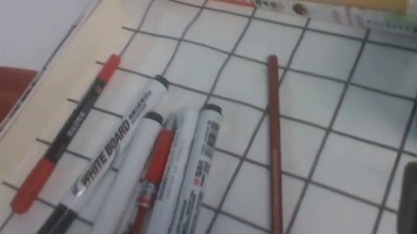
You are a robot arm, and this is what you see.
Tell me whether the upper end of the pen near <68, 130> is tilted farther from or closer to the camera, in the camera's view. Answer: Farther.
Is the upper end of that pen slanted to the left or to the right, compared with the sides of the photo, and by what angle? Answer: 33 degrees right.
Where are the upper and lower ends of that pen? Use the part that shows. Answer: <117, 55> and <15, 213>
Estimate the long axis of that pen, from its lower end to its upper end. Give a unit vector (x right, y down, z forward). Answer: [0.40, -0.82, 0.41]
